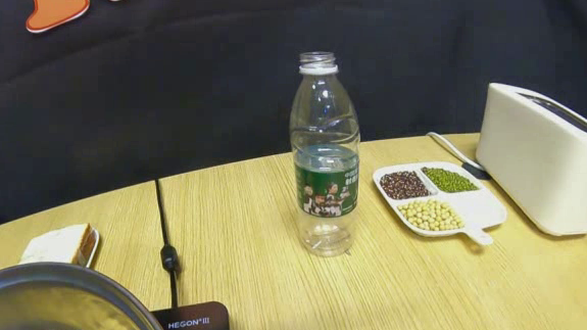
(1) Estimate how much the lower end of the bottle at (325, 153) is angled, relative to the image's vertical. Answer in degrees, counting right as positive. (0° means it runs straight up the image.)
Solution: 2
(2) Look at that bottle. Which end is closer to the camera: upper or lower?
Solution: upper
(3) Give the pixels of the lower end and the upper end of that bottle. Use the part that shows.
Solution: (324, 256) and (317, 52)
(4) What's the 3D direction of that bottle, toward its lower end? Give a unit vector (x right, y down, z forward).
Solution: x=0.05, y=0.93, z=0.35
